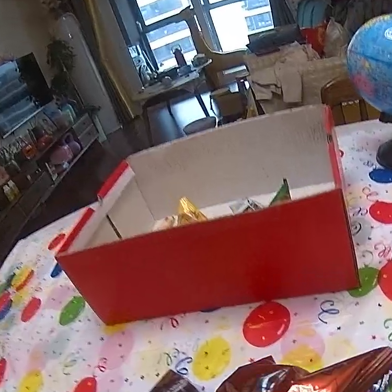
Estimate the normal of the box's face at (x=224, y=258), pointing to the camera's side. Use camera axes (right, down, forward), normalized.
(-0.19, 0.58, -0.79)
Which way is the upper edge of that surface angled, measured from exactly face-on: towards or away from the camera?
towards
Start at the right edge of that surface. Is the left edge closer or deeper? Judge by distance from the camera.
deeper
